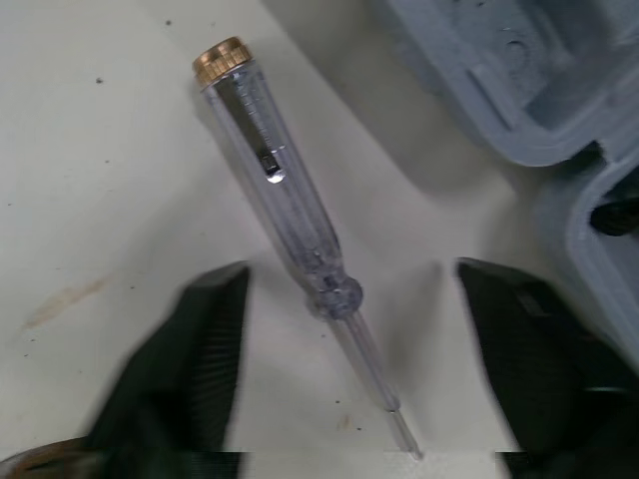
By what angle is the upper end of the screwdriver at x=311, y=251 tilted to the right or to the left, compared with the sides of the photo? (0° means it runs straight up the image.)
26° left
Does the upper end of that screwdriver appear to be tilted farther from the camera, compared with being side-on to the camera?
No
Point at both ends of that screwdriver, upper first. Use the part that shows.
x=210, y=47 and x=413, y=457
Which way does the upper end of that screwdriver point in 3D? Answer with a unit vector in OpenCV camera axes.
[-0.40, -0.84, -0.36]
